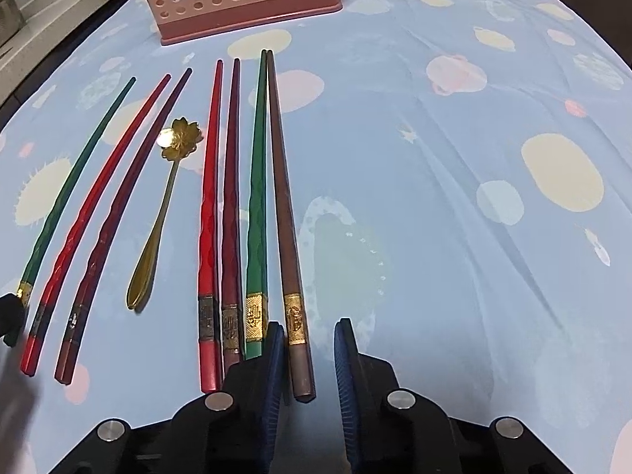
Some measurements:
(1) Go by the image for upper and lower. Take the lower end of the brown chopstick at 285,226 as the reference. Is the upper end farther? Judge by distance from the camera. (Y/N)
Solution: Y
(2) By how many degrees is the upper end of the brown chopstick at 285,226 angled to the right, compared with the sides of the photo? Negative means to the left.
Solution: -6
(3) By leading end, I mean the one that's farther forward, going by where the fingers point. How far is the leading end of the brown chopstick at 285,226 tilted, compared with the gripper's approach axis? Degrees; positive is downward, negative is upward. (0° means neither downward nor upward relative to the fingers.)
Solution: -43
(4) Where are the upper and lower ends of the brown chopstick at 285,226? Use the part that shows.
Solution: 269,50 and 305,402
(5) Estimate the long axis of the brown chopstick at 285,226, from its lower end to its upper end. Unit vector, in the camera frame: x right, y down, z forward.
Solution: (-0.13, -0.83, 0.54)
